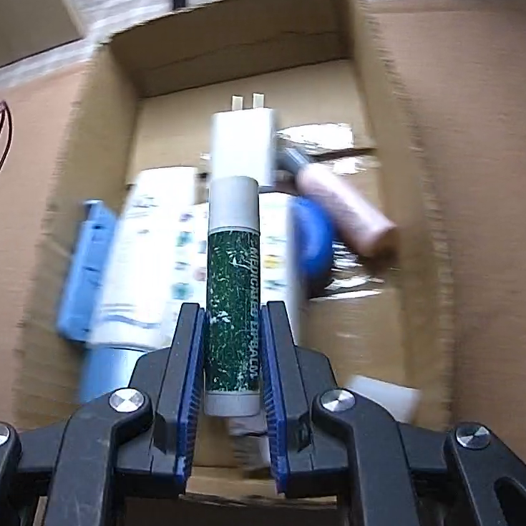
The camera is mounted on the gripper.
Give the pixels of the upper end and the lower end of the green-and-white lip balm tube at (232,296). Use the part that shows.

(234,176) and (230,416)

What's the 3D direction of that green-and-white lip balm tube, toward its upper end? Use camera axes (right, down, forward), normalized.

x=-0.01, y=-0.96, z=0.27

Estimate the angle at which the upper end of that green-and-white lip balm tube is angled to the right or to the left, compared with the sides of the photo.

1 degree right

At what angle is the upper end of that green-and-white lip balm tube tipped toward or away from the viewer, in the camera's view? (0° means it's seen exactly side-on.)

12 degrees away

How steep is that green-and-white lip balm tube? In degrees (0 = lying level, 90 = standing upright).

7 degrees

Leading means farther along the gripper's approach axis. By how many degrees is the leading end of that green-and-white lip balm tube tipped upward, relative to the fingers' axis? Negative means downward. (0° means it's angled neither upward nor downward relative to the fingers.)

52

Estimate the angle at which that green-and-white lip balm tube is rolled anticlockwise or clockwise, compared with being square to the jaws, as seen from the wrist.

1 degree clockwise

